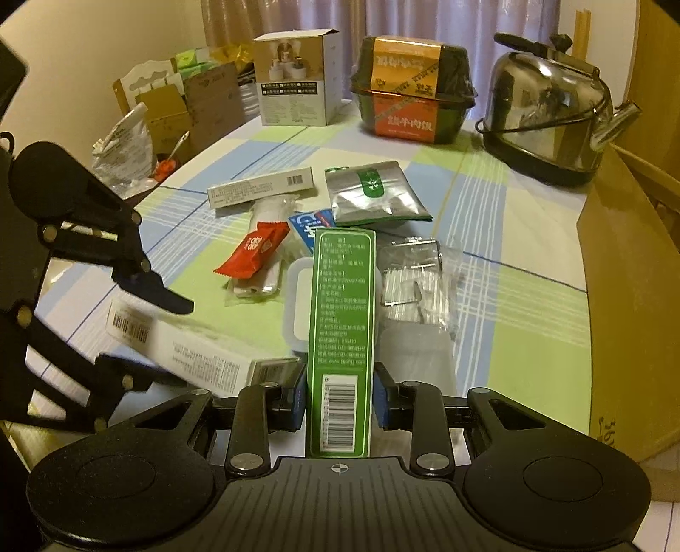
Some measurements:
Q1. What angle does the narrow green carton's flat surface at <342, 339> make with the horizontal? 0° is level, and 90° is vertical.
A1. 24°

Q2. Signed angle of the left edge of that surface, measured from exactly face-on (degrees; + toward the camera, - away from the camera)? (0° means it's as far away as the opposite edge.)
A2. 0

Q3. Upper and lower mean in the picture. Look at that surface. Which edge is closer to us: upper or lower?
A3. lower

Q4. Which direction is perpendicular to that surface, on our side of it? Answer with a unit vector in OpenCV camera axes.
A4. [0.00, -0.34, -0.94]

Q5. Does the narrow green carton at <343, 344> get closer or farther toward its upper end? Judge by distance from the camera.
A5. farther

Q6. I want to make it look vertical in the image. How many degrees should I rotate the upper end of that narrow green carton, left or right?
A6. turn it 2° left

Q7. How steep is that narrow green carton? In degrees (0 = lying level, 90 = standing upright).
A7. 24°

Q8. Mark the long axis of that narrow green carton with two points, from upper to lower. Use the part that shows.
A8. <346, 228> and <339, 458>

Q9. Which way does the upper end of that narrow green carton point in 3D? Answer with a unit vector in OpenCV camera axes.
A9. [0.03, -0.94, 0.34]

